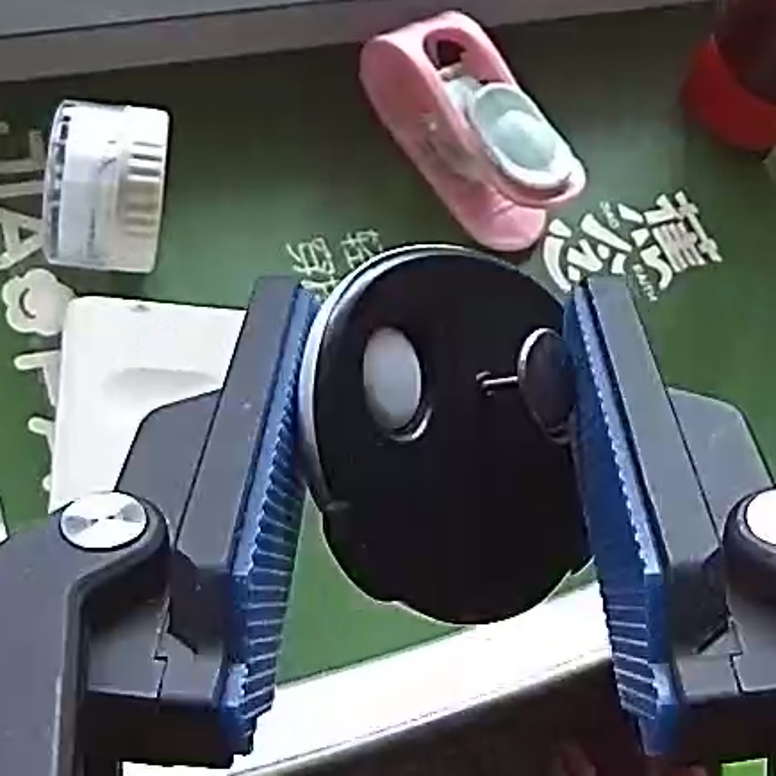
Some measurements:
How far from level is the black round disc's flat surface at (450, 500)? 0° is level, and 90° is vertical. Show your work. Normal (right, down, forward): [0.41, 0.16, -0.90]
Up: [0.24, -0.40, -0.89]
Result: 34 degrees
